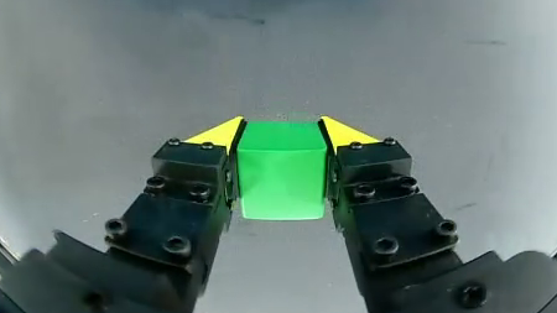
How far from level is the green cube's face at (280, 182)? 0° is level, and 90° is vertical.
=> 3°
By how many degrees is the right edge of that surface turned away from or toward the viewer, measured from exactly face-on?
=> toward by 1°
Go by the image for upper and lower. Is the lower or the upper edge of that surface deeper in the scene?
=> lower
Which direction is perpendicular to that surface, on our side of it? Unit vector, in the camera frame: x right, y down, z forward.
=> [-0.03, 0.41, -0.91]
